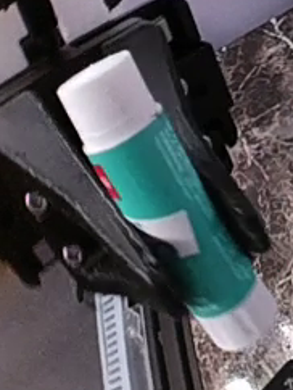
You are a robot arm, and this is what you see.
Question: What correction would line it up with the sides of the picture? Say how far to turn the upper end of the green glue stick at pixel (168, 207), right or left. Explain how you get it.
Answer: Ends: upper (90, 65); lower (260, 339)
Result: Turn it 32 degrees right

